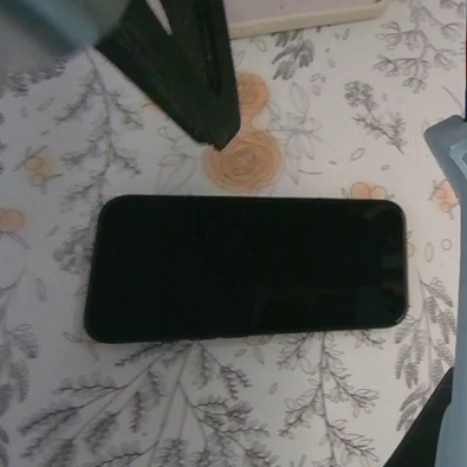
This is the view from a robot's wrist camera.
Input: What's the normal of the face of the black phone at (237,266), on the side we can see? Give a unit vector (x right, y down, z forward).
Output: [-0.15, -0.27, -0.95]
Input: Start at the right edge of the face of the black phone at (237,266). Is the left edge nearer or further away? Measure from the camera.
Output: further away
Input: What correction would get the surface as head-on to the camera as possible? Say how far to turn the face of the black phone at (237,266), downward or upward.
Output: turn it 13 deg down
